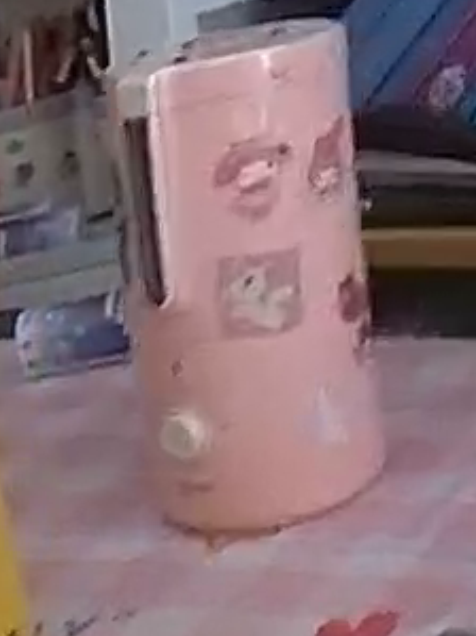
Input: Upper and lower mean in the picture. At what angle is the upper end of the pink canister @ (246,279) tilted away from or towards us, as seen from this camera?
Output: 15° towards
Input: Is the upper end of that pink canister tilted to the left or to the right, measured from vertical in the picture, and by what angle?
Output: 4° left
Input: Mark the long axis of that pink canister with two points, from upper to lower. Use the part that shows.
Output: (233,31) and (271,529)
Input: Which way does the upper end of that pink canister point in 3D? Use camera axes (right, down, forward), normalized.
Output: [-0.12, -0.95, -0.27]
